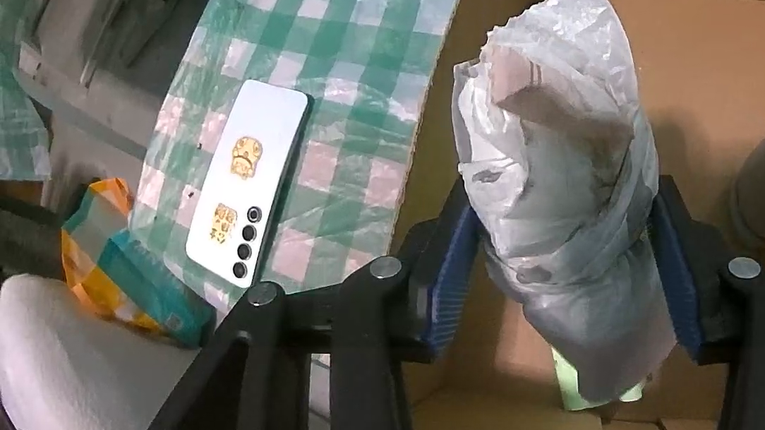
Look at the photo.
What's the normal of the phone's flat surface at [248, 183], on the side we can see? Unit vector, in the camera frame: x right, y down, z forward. (-0.30, -0.19, -0.93)
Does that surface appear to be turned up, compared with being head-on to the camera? yes
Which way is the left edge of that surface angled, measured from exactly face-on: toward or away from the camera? away
